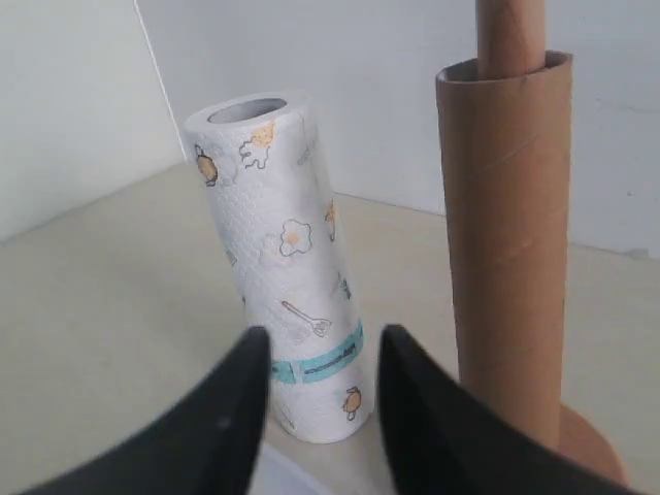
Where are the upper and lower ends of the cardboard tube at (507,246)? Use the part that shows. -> (502,55) and (515,444)
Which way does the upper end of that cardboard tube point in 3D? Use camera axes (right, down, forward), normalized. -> (-0.18, -0.86, -0.47)
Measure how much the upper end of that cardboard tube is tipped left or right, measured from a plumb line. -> 1° left
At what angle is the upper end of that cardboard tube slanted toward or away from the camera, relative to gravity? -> 1° away
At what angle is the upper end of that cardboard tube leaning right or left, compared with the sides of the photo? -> 2° left
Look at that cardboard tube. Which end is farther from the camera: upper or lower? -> lower
